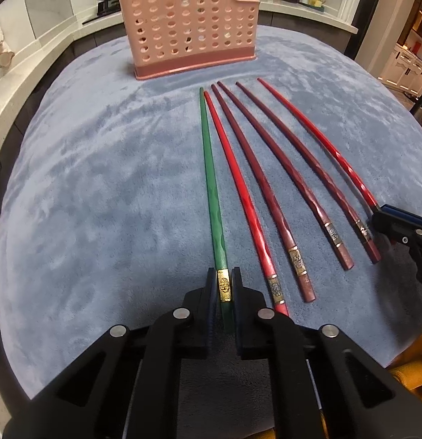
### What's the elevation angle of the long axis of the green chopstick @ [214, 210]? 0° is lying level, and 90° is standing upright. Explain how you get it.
Ends: lower [230, 333]; upper [200, 87]
Axis, upper to lower (right, down, forward): [0.10, 0.91, -0.40]
Up: [-0.02, -0.37, -0.93]
Result: 2°

